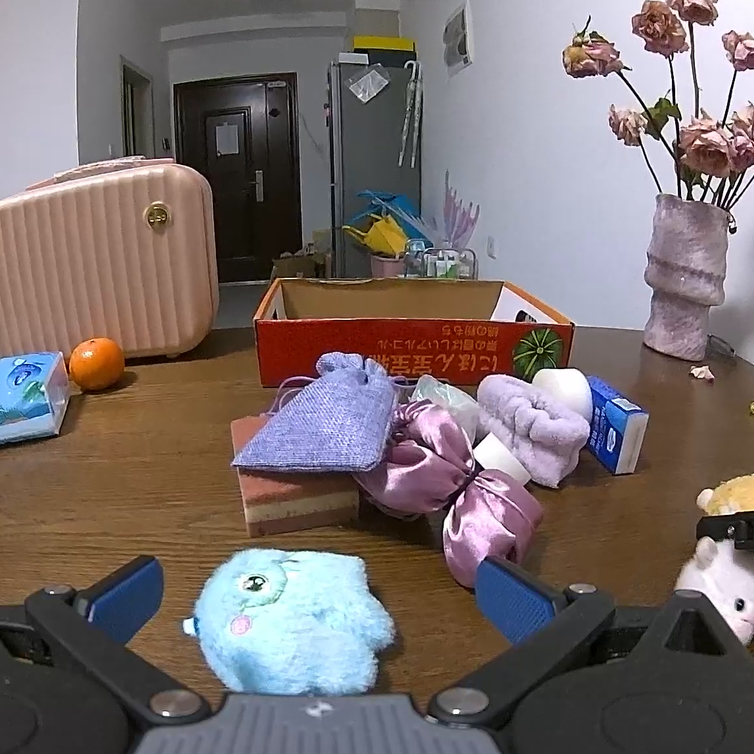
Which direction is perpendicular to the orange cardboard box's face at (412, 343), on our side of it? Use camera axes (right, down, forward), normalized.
x=0.09, y=0.41, z=-0.91
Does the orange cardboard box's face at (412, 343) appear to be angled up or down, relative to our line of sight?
down
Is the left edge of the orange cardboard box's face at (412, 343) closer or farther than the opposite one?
closer
